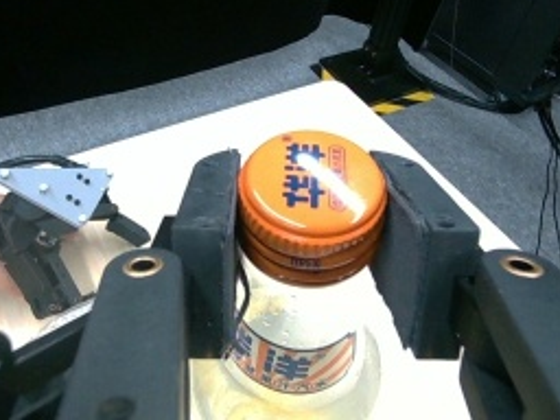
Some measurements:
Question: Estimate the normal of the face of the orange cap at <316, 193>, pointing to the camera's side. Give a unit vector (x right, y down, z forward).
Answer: x=0.04, y=-0.67, z=-0.74

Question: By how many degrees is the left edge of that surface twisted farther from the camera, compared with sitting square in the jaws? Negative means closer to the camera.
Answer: 0

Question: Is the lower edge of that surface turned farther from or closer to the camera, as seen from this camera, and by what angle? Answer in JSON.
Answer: {"direction": "closer", "degrees": 44}

